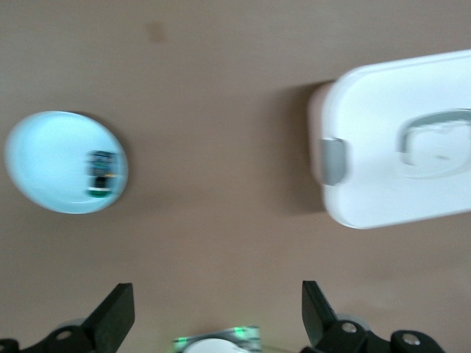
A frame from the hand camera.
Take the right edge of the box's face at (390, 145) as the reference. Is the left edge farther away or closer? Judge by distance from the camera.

closer

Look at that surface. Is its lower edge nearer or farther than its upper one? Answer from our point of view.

farther

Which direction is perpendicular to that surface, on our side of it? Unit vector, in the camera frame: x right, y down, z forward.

x=0.09, y=0.32, z=-0.94

